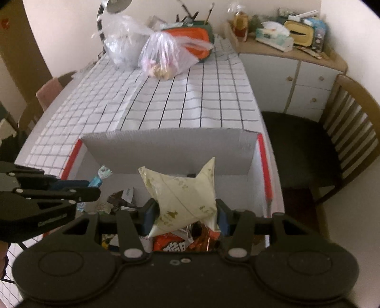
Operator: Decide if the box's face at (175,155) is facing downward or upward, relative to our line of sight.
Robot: Down.
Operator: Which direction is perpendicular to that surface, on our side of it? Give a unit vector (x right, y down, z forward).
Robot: [-0.07, 0.76, -0.65]
